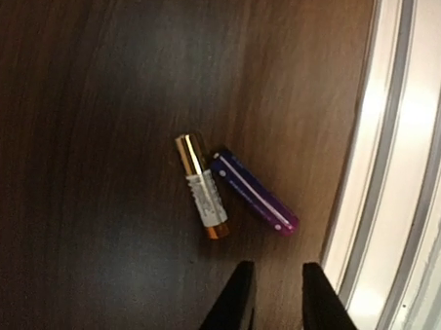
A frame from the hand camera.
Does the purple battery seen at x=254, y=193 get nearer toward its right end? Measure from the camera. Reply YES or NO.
NO

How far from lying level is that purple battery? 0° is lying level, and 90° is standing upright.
0°.

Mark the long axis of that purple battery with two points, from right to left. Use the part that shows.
x=294, y=231 and x=215, y=153

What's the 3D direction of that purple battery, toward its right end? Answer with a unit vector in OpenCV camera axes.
[0.70, 0.71, 0.09]

